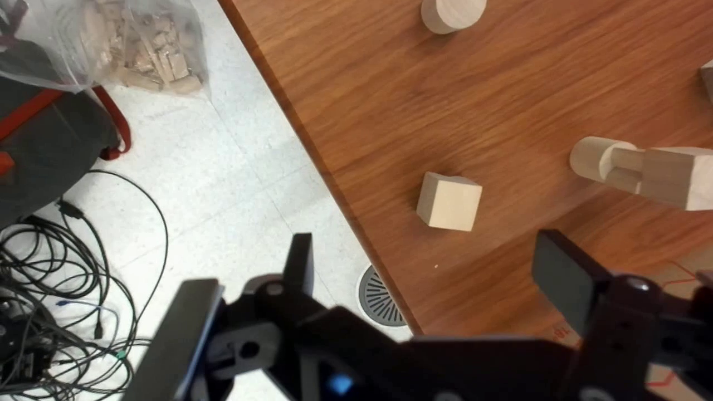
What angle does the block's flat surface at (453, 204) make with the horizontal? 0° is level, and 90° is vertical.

4°

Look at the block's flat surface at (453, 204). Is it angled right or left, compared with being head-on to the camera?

right

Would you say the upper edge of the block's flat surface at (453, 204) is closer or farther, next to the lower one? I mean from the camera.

closer

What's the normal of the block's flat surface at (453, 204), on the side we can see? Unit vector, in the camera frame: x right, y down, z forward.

[0.11, 0.33, -0.94]

